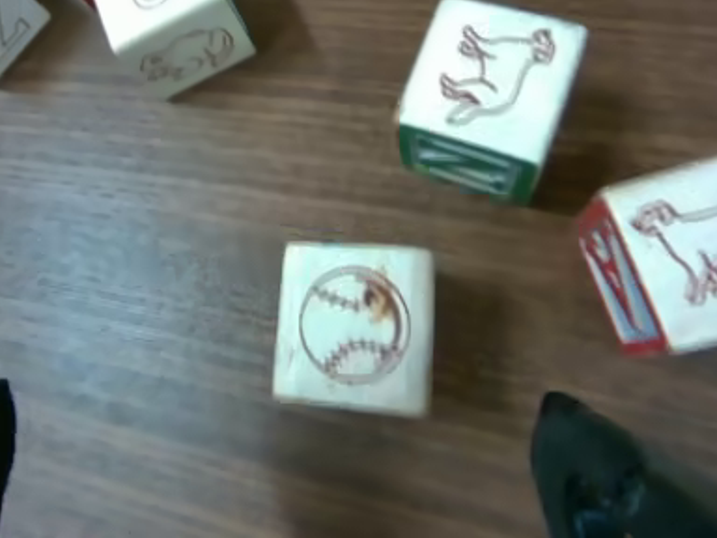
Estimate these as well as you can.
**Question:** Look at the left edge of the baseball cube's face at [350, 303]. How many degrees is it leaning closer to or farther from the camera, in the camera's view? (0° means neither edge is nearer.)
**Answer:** Farther by 7°.

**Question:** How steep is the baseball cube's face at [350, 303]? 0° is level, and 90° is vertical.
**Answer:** 3°.

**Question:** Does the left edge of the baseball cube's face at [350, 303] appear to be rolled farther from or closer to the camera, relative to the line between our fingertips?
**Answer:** Farther.

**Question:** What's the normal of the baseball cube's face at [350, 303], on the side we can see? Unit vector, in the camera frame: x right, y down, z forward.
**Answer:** (-0.10, -0.12, -0.99)

